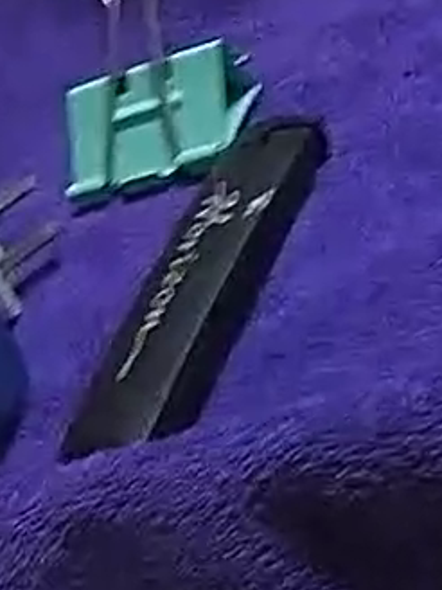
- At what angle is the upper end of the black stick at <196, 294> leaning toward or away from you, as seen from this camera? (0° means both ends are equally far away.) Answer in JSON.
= {"direction": "away", "degrees": 35}
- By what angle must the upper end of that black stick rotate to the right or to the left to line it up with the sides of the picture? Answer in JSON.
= {"turn": "left", "degrees": 29}
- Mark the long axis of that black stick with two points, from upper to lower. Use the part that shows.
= <304, 115> and <103, 482>
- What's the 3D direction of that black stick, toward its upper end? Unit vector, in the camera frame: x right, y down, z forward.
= [0.40, -0.72, 0.57]
